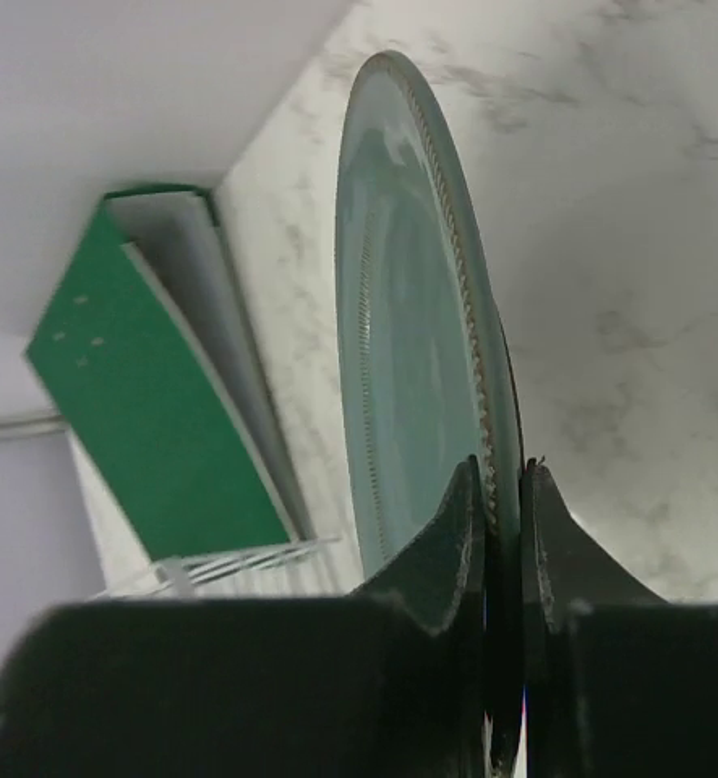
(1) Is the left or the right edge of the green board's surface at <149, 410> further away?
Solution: The left edge
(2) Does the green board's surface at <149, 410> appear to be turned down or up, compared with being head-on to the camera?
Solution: Down
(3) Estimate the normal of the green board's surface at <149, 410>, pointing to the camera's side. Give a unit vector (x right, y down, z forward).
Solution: x=-0.70, y=0.39, z=-0.59
